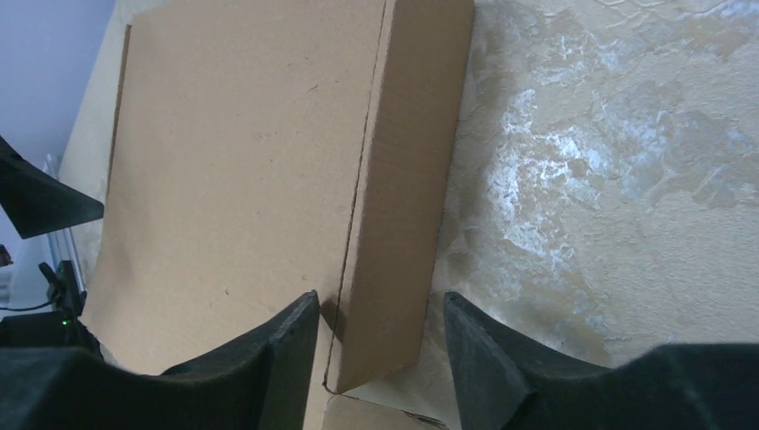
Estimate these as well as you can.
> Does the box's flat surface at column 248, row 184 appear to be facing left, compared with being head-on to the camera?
yes
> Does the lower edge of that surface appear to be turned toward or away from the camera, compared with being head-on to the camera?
toward
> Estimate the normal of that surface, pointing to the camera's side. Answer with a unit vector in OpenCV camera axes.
x=-0.60, y=-0.08, z=-0.80
